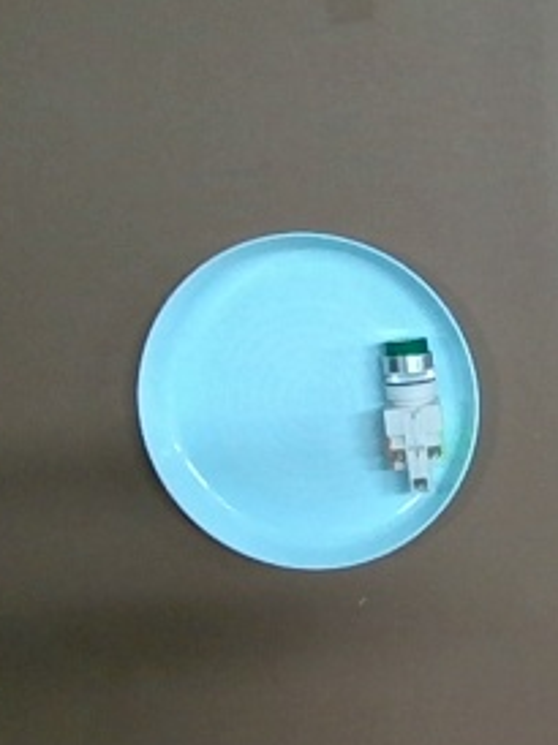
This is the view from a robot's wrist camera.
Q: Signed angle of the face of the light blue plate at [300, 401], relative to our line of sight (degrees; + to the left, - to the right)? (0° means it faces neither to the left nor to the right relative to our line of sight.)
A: 9
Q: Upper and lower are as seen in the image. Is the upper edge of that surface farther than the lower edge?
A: no
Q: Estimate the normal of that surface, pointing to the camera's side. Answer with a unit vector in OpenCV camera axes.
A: [-0.18, 0.13, -0.98]
